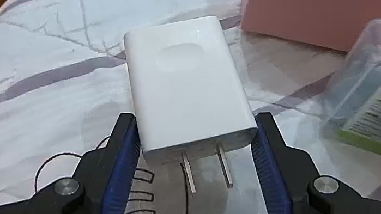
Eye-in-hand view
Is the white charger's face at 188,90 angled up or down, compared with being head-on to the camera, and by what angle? Up by 30 deg
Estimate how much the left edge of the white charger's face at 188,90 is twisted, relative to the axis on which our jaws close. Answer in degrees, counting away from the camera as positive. 1
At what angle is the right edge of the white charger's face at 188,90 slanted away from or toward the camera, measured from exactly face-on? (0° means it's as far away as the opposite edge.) 0 deg
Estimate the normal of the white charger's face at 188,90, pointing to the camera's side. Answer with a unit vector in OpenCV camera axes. [0.00, -0.46, -0.89]
